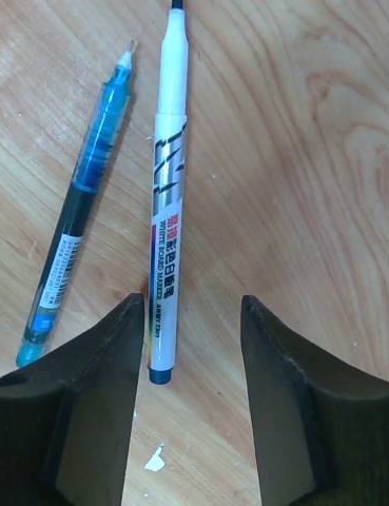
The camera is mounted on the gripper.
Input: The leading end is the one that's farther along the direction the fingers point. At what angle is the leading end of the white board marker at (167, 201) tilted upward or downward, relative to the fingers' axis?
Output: Upward by 58 degrees.
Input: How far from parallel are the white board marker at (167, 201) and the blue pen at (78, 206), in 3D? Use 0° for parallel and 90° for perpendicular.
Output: 19 degrees.
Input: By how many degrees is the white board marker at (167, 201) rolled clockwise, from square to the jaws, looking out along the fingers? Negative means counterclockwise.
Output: 4
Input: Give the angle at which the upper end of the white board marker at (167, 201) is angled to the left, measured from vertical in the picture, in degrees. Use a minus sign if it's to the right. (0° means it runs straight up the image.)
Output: -2
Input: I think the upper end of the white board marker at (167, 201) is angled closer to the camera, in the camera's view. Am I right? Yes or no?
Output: Yes.
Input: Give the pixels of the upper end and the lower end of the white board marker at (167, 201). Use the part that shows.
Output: (176, 0) and (160, 384)
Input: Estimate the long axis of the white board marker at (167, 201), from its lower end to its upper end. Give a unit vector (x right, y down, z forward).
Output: [0.06, -0.95, -0.31]
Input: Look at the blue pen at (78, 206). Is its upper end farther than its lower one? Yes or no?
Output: No.
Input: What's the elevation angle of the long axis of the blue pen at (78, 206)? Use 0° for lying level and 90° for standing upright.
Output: 1 degree.
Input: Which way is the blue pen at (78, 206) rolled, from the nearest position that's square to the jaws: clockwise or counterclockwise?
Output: Clockwise.
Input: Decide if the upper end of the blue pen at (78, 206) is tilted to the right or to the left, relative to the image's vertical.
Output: To the right.
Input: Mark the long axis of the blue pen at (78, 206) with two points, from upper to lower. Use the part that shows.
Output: (133, 44) and (25, 368)
